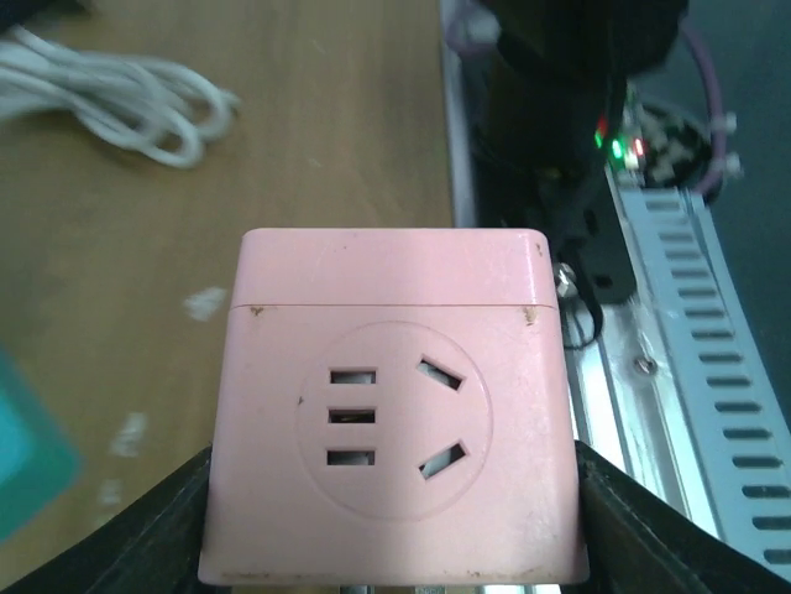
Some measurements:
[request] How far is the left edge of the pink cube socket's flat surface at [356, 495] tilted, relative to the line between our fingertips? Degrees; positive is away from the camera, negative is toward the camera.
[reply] -1
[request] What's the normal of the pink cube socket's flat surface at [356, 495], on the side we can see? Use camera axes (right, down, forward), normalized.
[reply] [0.00, -0.36, -0.93]
